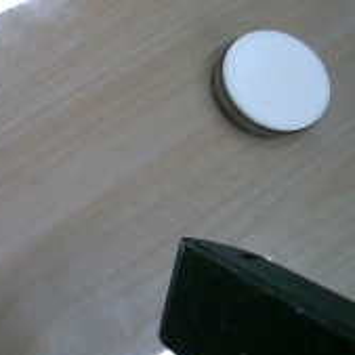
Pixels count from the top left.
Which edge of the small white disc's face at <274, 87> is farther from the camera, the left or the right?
The right edge
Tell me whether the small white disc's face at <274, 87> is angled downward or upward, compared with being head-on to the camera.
Upward
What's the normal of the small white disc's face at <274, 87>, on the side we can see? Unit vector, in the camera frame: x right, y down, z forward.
(0.54, -0.33, -0.78)
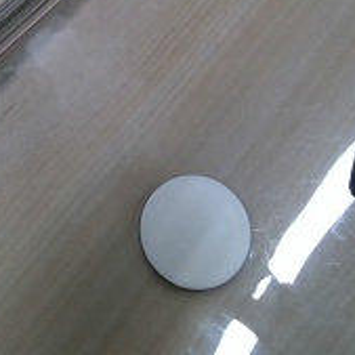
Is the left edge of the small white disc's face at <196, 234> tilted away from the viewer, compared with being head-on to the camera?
No
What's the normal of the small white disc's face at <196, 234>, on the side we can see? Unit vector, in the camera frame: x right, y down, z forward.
(0.14, -0.15, -0.98)
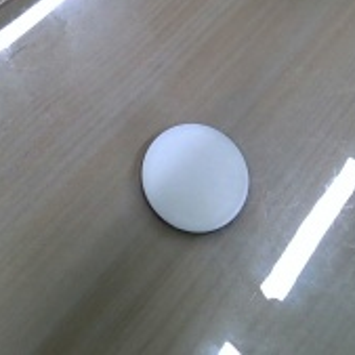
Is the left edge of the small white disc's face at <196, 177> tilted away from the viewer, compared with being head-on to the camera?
No
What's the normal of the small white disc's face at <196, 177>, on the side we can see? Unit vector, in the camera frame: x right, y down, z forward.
(0.21, -0.18, -0.96)
